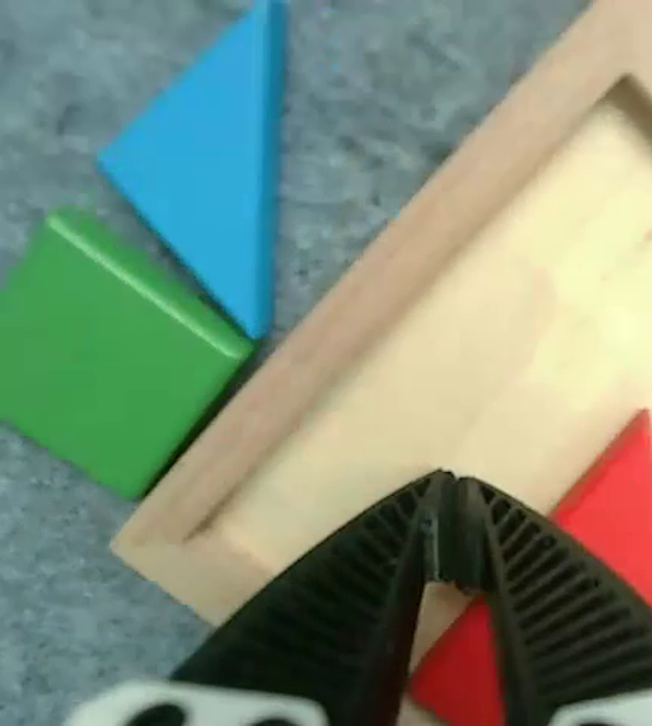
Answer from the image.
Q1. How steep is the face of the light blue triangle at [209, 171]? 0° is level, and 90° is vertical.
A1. 3 degrees

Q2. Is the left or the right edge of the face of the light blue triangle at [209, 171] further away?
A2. Left

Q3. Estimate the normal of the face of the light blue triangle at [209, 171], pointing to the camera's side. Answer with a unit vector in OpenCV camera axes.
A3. x=-0.23, y=0.32, z=-0.92

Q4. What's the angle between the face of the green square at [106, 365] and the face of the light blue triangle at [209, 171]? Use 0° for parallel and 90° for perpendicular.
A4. 1 degree

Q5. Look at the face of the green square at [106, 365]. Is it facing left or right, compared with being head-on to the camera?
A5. Left

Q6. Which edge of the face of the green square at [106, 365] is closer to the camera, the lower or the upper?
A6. Upper

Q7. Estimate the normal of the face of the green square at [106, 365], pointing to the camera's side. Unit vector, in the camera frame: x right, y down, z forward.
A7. x=-0.24, y=0.33, z=-0.91

